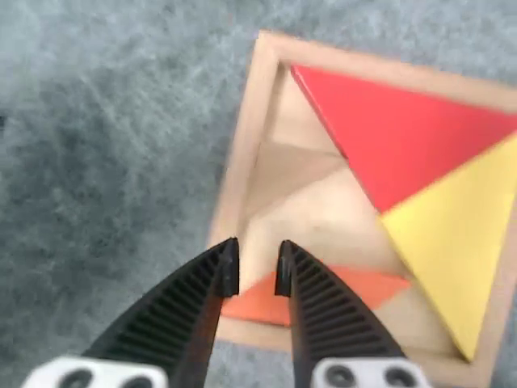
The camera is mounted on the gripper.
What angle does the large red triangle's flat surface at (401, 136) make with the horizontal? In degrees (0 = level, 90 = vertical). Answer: 1 degree
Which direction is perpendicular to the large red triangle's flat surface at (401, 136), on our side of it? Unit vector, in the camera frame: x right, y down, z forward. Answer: (0.03, 0.02, -1.00)
